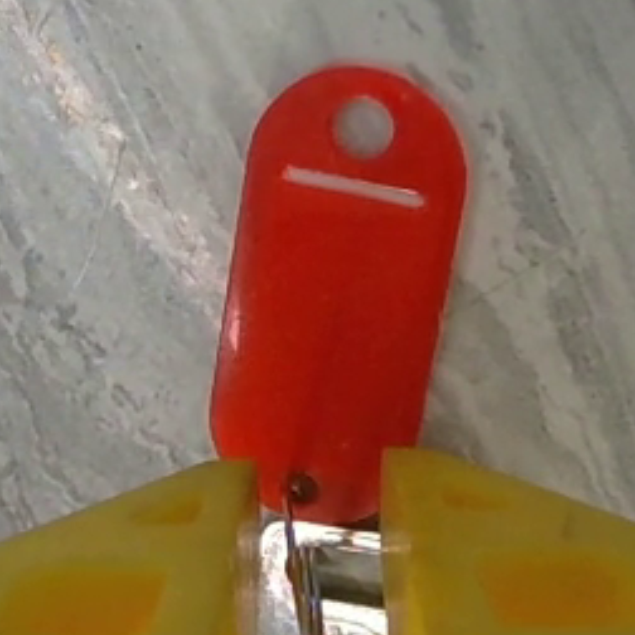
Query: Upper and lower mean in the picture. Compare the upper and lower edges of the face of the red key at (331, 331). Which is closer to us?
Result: upper
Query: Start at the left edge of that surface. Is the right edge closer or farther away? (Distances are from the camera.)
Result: closer
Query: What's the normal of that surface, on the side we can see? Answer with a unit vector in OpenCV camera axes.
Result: [-0.22, 0.34, -0.91]
